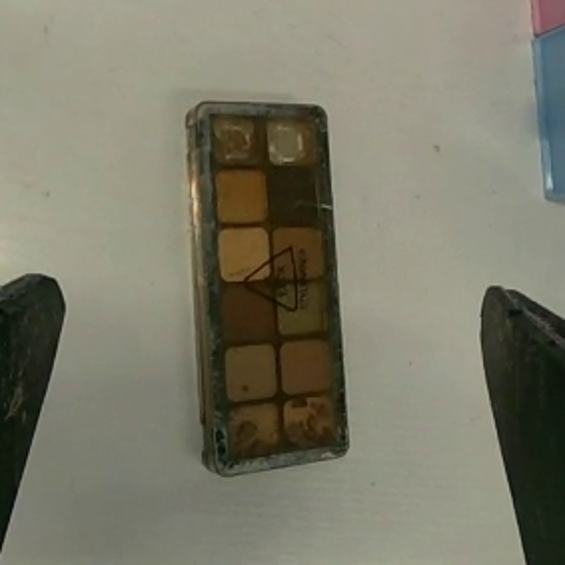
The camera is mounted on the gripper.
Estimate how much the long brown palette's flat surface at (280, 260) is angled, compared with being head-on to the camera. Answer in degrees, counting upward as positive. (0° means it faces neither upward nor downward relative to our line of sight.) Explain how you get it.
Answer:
Normal (right, down, forward): x=0.38, y=-0.02, z=-0.93
Result: 3
